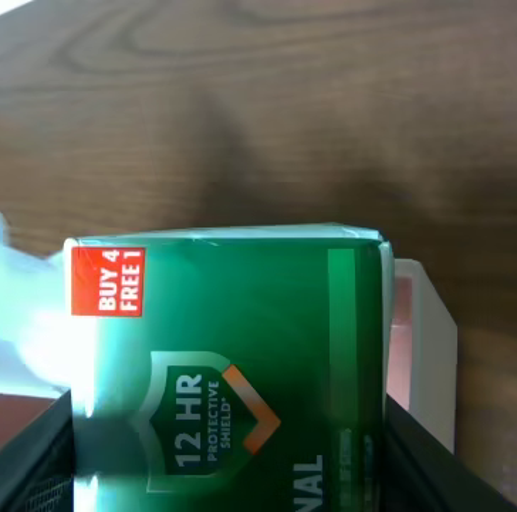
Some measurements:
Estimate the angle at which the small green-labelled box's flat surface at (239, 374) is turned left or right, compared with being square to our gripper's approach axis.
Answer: 4° left.
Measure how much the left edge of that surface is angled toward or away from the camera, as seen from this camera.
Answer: 3° away from the camera.
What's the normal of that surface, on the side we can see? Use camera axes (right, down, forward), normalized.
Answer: (0.00, 0.01, -1.00)
